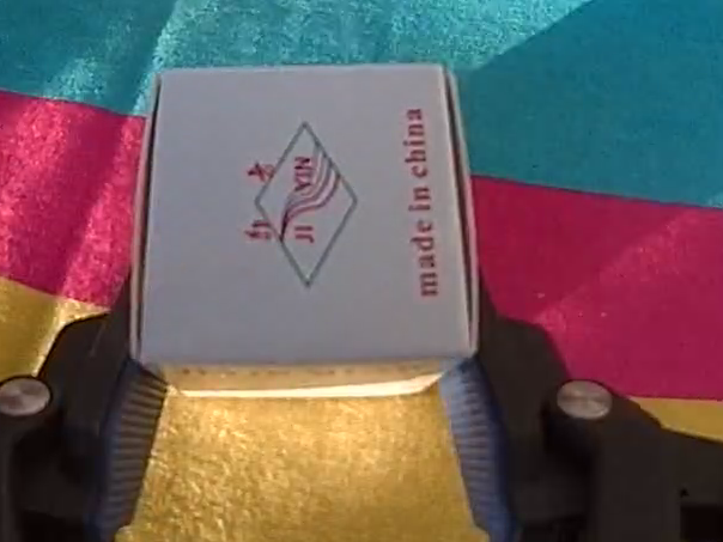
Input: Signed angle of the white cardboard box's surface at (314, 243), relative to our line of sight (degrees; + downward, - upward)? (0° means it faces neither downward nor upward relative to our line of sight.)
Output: -14
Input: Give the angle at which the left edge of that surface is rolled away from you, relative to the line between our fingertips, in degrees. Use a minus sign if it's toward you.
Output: 2
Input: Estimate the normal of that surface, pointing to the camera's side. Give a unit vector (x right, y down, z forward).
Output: [0.05, -0.20, -0.98]
